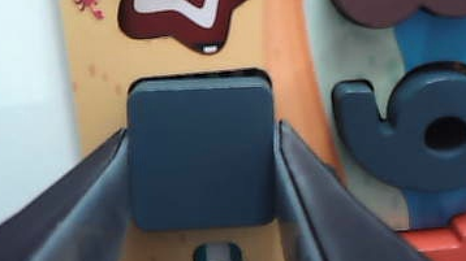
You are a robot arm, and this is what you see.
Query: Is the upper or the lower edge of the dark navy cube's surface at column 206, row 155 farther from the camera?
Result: Lower.
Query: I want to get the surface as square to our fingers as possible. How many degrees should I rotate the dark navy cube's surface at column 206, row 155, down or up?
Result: Turn it down by 19 deg.
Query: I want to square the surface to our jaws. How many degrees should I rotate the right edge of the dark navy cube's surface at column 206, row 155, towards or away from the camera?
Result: Turn it away from the camera by 1 deg.
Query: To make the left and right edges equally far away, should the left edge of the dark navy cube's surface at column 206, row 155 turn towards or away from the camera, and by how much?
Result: Turn it towards the camera by 2 deg.
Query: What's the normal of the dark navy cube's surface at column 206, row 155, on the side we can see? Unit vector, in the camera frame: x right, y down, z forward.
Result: x=0.00, y=0.25, z=-0.97
